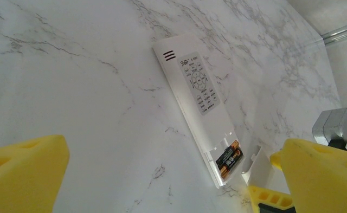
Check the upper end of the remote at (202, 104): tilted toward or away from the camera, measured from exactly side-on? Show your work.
Ends: upper (171, 35); lower (235, 181)
Axis, lower to upper (right, down, forward): [-0.40, -0.91, -0.13]
Result: Toward the camera
